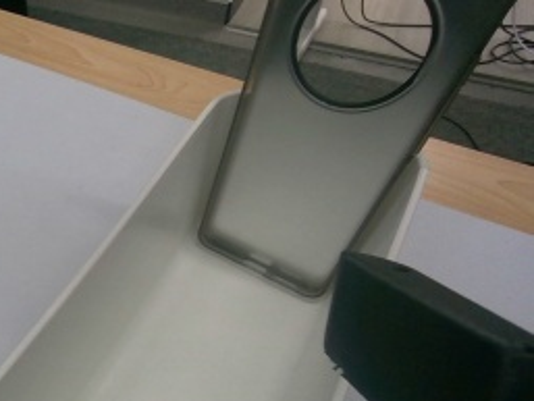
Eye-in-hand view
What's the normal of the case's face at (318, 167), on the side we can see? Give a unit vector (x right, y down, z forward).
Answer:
x=-0.32, y=0.45, z=-0.84
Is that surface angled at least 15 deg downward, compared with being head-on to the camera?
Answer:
yes
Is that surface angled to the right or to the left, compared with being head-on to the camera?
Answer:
to the left
